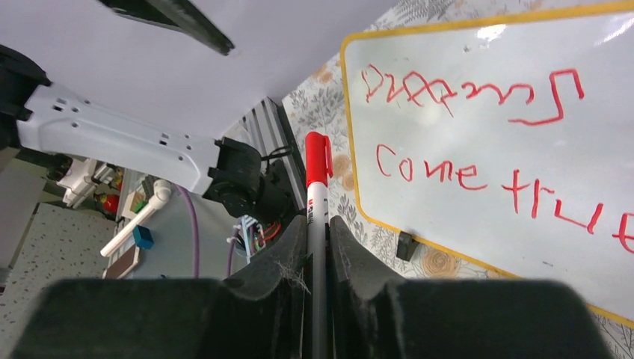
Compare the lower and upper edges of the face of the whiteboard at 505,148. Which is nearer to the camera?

Upper

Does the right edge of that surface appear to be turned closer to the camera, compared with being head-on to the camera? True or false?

True

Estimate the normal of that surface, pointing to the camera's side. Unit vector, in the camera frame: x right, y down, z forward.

x=-0.73, y=0.38, z=-0.56

